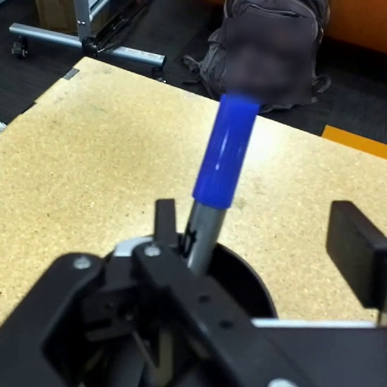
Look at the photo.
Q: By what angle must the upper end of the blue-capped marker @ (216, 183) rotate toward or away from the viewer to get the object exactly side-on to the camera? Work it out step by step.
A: Ends: upper (241, 95); lower (191, 272)
Axis, lower to upper (right, down, forward): x=0.27, y=-0.96, z=-0.12
Result: Turn it away from the viewer by 5°
